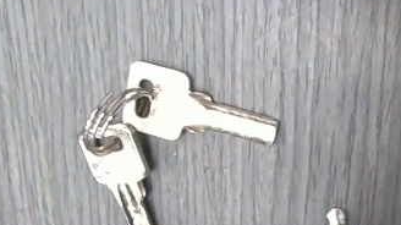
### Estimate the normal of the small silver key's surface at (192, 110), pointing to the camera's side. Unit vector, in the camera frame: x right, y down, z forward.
x=-0.28, y=0.11, z=-0.95

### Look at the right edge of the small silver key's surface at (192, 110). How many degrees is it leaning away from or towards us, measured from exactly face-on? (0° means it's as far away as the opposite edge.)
Towards by 17 degrees.

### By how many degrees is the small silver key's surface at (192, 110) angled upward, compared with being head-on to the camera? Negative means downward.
-6

